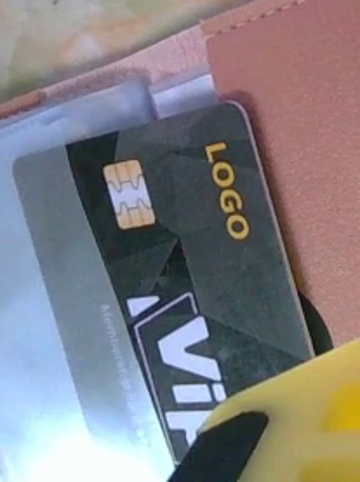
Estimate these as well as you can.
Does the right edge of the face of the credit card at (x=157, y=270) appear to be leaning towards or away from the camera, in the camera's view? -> towards the camera
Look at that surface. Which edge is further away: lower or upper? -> the lower edge
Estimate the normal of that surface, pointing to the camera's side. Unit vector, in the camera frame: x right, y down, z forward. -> (-0.70, 0.28, -0.66)
